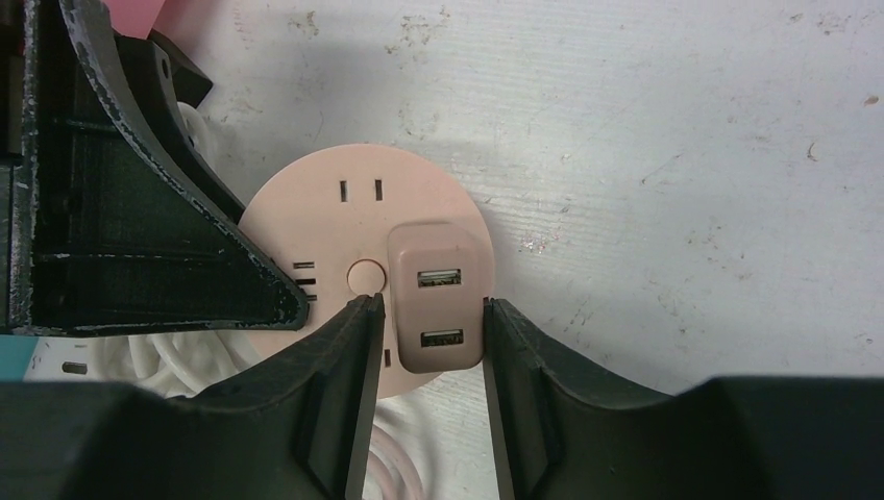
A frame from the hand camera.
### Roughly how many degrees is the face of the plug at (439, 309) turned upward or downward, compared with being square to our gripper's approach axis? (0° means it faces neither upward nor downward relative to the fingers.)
Up by 40 degrees.

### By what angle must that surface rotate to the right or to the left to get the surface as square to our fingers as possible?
Turn it left by 6 degrees.

